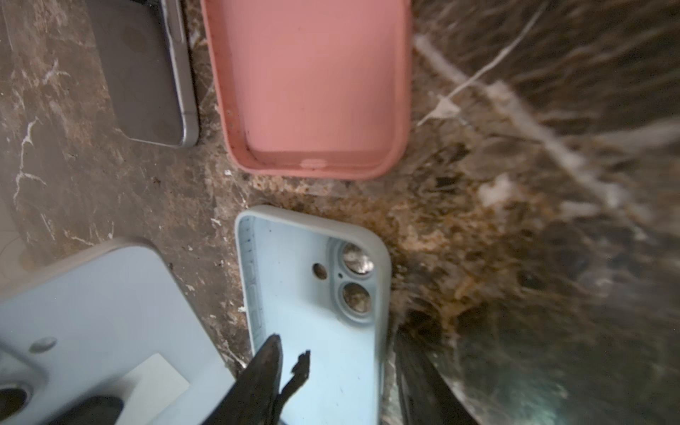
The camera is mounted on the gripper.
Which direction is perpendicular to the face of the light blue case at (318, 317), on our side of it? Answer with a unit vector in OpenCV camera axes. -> (-0.45, 0.30, -0.84)
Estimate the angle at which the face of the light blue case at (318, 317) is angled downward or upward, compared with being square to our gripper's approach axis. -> 8 degrees upward
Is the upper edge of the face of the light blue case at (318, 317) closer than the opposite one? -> yep
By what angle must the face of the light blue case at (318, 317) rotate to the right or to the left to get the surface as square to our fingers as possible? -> turn it 28 degrees to the right
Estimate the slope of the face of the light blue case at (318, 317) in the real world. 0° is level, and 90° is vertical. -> 1 degree
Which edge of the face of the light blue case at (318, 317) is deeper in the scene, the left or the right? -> the left edge
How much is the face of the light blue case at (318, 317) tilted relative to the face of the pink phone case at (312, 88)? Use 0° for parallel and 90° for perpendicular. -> 1 degree
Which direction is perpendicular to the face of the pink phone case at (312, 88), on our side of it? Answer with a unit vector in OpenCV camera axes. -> (-0.47, 0.31, -0.83)
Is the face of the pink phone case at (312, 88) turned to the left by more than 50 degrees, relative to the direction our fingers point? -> nope
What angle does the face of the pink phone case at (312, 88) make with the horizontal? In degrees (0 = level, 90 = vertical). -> 1 degree
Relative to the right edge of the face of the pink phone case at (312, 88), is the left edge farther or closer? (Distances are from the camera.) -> farther
